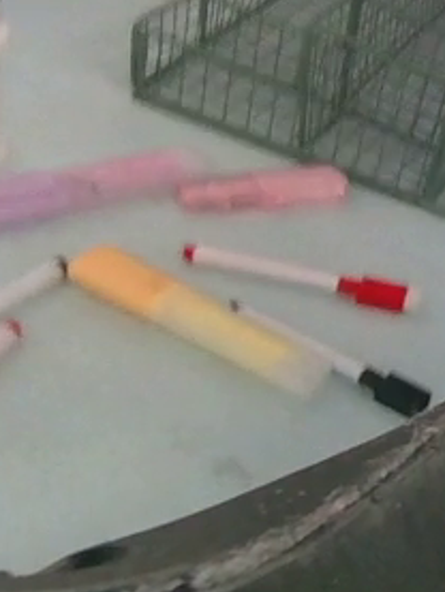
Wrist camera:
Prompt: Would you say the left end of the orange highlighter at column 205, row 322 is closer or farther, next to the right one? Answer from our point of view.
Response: farther

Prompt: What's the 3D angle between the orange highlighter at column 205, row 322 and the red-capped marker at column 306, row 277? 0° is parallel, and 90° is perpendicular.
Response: 19°

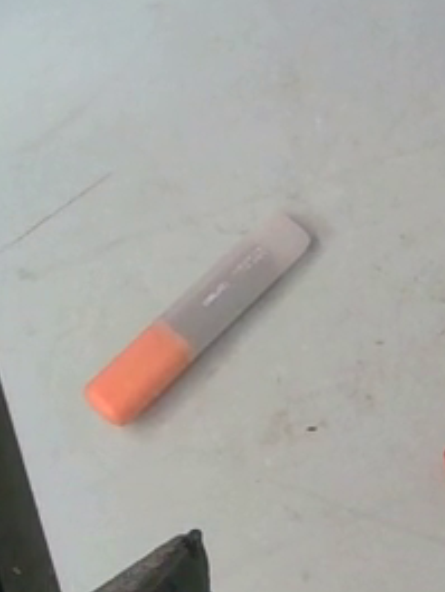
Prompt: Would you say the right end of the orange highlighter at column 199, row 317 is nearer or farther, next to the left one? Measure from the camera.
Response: farther

